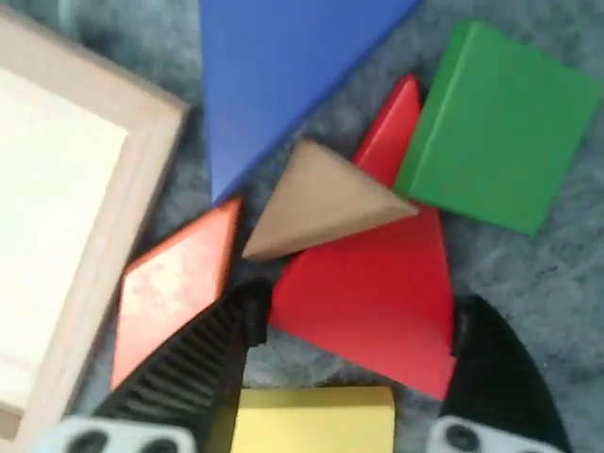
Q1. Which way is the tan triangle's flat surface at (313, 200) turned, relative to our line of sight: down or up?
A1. up

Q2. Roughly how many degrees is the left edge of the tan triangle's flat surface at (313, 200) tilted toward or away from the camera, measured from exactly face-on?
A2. away by 46 deg

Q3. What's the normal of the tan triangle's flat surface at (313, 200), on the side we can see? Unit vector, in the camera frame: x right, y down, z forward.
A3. (-0.73, -0.12, -0.67)

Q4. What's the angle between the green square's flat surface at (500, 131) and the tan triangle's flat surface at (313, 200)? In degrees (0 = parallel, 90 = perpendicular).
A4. 63 deg

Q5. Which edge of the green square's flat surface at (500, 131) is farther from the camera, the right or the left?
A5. right

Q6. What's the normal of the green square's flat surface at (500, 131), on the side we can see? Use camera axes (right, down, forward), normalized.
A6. (0.19, 0.31, -0.93)

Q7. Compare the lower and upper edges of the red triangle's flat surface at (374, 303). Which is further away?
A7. lower

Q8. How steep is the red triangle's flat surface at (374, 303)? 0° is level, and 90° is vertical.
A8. 1 deg

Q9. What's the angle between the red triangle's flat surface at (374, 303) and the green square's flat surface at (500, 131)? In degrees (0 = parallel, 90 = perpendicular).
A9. 10 deg

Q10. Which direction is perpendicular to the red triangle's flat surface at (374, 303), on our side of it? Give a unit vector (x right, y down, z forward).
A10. (0.02, 0.35, -0.94)

